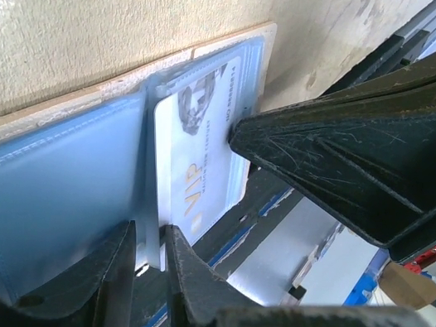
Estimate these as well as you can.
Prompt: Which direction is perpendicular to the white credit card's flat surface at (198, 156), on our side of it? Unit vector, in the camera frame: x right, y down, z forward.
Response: x=0.81, y=0.39, z=-0.43

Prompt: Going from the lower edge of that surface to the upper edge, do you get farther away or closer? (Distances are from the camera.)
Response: closer

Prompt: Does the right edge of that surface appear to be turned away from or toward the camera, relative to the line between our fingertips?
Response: away from the camera

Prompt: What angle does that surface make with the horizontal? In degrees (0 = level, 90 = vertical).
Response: 3°

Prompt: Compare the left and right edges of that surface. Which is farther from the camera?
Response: the right edge

